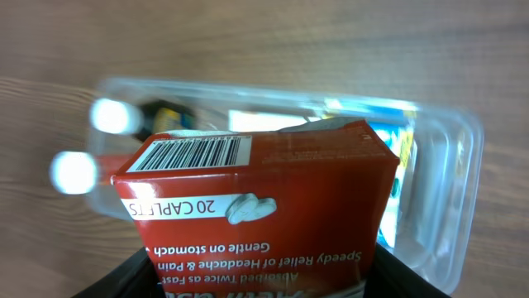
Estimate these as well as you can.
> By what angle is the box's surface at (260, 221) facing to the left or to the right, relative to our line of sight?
0°
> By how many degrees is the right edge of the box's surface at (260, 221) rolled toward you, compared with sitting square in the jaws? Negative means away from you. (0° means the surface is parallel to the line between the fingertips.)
-1
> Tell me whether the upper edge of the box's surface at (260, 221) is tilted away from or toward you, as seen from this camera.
Toward
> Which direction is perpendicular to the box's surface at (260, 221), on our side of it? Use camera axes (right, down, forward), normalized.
[0.01, 0.41, -0.91]
